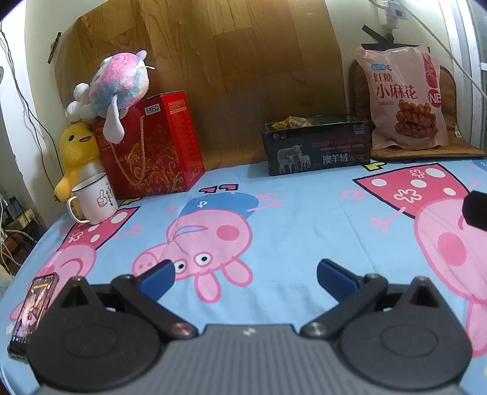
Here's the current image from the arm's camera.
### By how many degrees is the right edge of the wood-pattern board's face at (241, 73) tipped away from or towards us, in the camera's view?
6° towards

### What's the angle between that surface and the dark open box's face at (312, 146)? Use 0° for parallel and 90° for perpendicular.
3°

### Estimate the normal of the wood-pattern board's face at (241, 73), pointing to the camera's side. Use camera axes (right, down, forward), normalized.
[-0.10, 0.48, -0.87]

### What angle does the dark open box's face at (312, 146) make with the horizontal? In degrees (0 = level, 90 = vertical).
88°

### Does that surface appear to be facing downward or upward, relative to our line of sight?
down

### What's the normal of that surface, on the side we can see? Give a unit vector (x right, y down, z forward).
[-0.09, 0.45, -0.89]

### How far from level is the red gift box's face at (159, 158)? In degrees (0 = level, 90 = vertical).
89°

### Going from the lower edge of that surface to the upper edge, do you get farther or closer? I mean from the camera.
closer

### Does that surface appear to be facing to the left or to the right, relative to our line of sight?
left

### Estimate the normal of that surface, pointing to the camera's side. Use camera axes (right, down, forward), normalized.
[-0.18, 0.47, -0.86]

